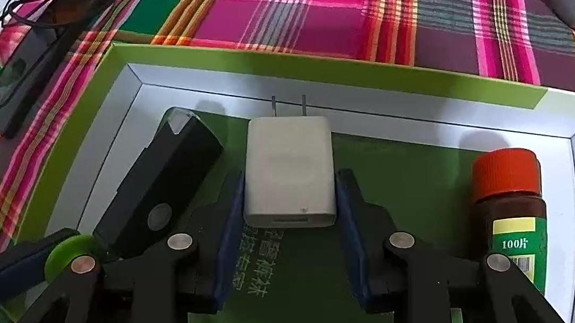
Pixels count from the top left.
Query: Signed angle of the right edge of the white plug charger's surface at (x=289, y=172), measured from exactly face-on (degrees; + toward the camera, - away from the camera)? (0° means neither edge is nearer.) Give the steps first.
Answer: Normal (right, down, forward): (-0.09, -0.36, -0.93)
Result: 5
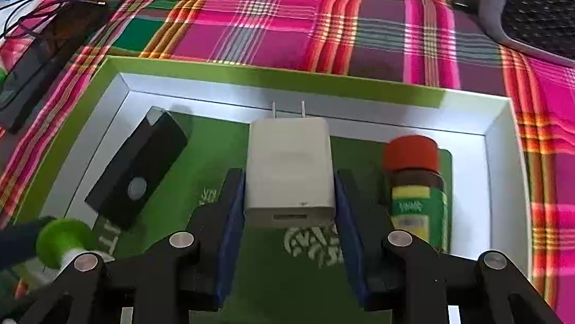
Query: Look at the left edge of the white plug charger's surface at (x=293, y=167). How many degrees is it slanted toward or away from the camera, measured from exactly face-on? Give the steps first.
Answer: Normal (right, down, forward): (-0.05, -0.46, -0.89)
Result: Away from the camera by 2°.
